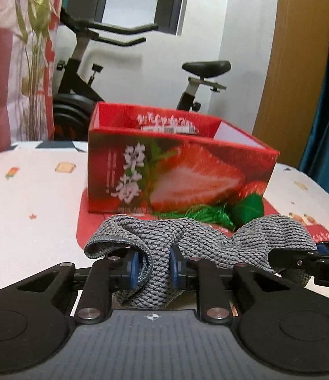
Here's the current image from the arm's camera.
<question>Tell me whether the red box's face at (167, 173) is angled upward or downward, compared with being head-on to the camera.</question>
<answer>downward</answer>
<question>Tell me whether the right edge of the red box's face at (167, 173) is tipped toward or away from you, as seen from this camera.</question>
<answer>away from me</answer>
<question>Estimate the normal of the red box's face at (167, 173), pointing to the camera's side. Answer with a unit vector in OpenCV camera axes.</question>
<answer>x=0.22, y=0.51, z=-0.83</answer>
